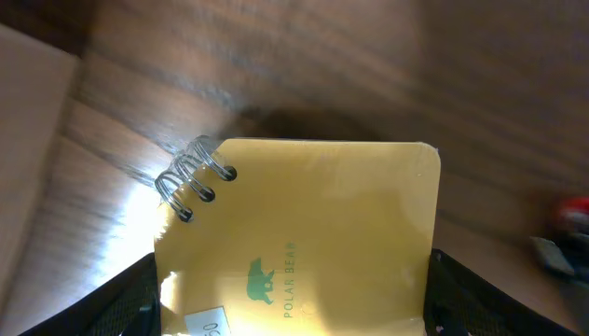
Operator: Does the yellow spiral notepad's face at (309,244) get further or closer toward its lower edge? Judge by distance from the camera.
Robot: Further.
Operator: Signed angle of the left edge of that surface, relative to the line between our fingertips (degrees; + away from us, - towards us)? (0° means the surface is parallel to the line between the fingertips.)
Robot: -4
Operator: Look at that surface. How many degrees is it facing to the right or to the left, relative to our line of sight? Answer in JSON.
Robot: {"direction": "right", "degrees": 8}
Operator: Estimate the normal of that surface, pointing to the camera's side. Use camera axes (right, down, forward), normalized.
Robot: [0.08, 0.10, -0.99]
